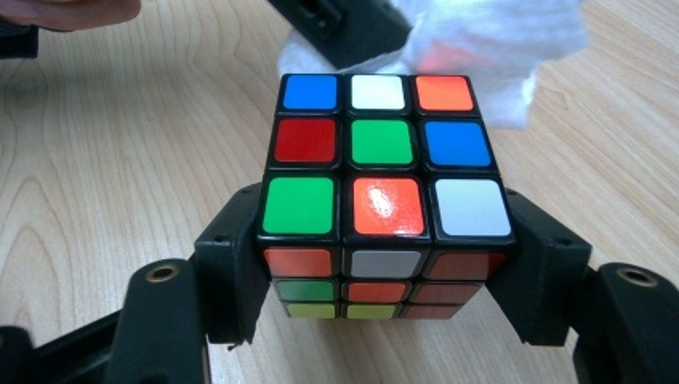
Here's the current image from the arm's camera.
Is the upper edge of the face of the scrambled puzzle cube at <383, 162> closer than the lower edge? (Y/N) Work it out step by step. Normal (right, down, forward): (0.02, -0.54, -0.84)
Result: N
